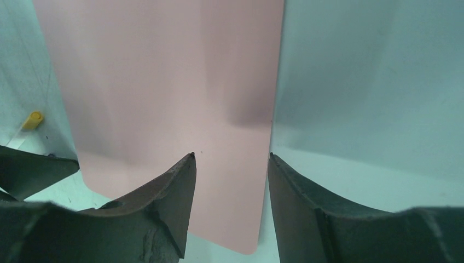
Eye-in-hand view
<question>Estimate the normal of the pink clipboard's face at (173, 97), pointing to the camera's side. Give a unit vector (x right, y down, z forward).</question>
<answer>x=-0.41, y=0.39, z=-0.82</answer>
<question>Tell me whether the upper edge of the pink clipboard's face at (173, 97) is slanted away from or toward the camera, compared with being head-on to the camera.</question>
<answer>Toward the camera</answer>
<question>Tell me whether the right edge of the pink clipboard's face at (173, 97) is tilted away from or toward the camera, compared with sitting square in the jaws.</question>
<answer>Toward the camera</answer>
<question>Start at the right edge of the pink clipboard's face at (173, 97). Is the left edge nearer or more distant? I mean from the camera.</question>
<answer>More distant</answer>
